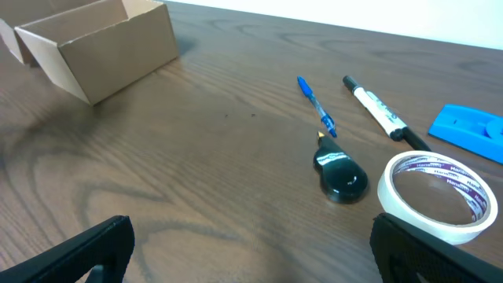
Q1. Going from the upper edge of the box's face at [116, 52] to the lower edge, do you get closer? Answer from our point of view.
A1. no

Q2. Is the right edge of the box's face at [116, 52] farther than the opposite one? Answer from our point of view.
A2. yes

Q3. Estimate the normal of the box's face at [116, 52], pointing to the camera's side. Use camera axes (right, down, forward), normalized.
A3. (0.84, 0.41, -0.37)

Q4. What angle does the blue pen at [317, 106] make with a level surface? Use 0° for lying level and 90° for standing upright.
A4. 1 degree

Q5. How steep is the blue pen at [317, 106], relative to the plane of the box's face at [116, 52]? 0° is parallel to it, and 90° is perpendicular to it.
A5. 47 degrees

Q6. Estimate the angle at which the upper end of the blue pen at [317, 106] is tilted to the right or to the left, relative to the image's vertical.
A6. to the left by 34 degrees

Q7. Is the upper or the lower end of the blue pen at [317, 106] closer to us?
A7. the lower end

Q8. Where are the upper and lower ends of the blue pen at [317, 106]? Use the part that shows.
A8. [297, 77] and [337, 136]

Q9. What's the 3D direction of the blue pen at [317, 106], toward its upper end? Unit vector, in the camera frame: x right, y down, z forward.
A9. (-0.23, -0.69, 0.69)

